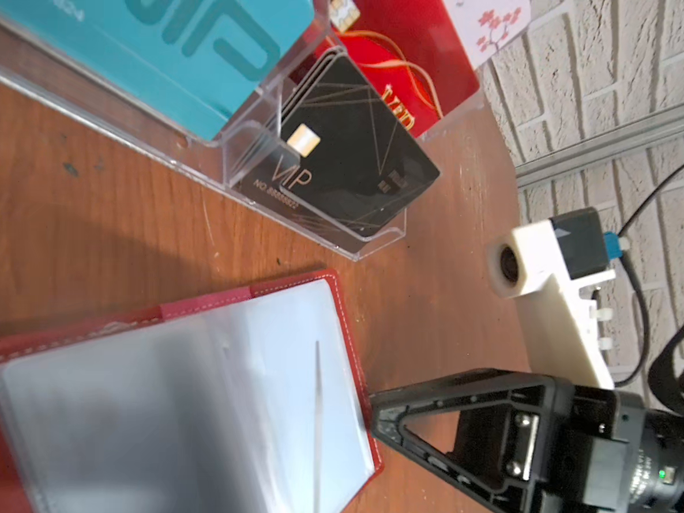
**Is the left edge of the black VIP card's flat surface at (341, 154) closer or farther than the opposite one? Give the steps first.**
Normal (right, down, forward): (0.39, 0.75, -0.53)
Result: closer

